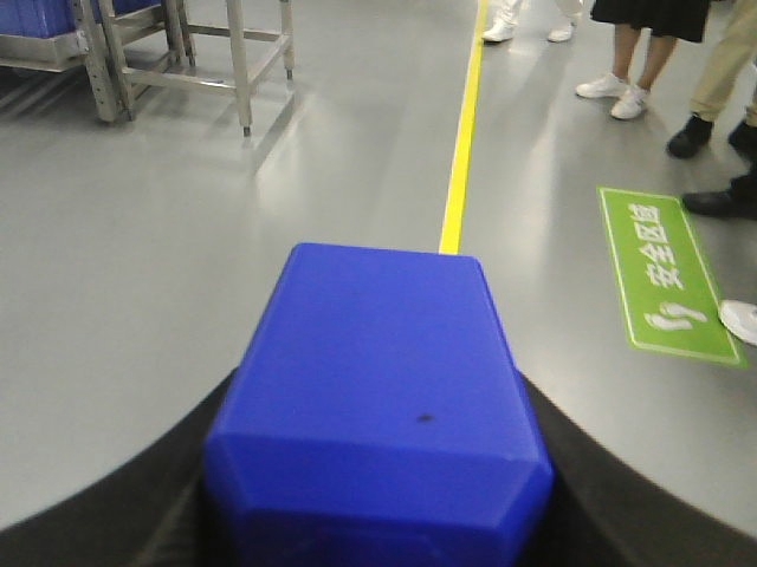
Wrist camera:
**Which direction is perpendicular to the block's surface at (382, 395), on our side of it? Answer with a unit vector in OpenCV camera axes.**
[0.06, -0.85, -0.52]

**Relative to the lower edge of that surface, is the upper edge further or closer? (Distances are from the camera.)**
Further.

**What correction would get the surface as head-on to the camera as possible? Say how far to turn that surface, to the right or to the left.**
Turn it left by 5°.

